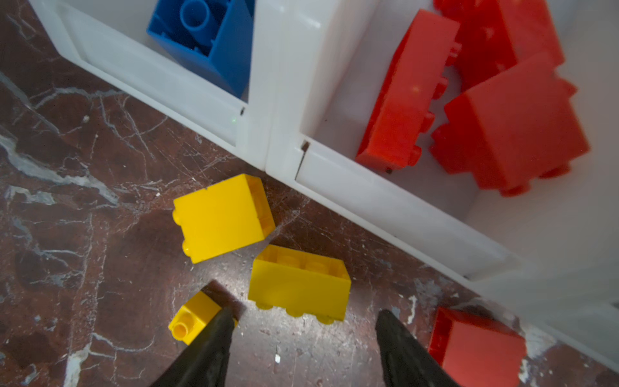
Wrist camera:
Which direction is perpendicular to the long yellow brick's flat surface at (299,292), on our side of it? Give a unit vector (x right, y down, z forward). (-0.03, 0.01, -1.00)
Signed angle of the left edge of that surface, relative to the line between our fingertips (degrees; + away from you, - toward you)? 5
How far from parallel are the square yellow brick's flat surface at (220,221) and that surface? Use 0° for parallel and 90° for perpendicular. 0 deg
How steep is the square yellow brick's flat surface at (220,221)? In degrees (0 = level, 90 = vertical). 0 deg
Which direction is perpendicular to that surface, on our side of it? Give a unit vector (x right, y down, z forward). (-0.03, 0.02, -1.00)
